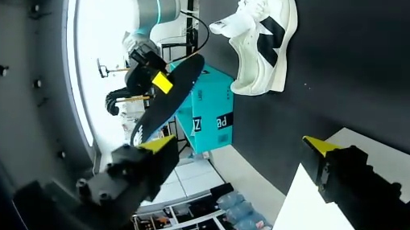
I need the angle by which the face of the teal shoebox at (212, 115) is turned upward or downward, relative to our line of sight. downward by 27 degrees
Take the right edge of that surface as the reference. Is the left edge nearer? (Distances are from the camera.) yes
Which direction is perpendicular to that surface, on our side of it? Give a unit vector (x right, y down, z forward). x=0.39, y=0.42, z=-0.82
